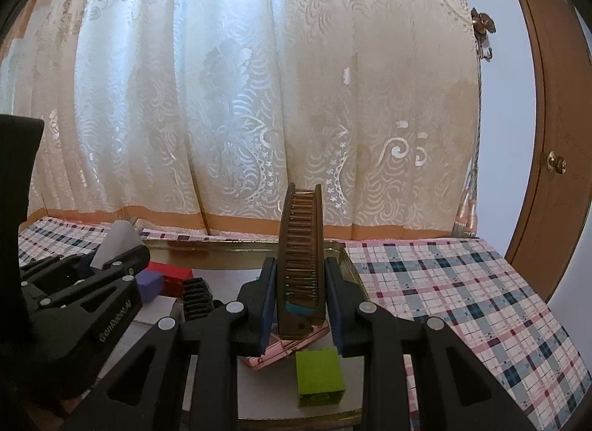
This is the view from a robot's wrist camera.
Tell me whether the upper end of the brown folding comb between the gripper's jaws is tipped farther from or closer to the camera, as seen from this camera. Farther from the camera.
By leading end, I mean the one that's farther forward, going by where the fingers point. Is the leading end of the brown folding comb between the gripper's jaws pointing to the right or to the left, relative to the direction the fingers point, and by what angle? 1° to the right.
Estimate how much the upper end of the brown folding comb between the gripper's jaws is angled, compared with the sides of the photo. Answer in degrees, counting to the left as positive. 0
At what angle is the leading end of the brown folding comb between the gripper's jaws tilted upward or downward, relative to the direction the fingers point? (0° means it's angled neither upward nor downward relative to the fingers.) 35° upward.
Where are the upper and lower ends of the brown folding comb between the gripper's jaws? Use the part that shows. [301, 183] and [301, 340]
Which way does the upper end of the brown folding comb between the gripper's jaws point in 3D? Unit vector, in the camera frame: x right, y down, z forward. x=0.02, y=-0.79, z=0.62
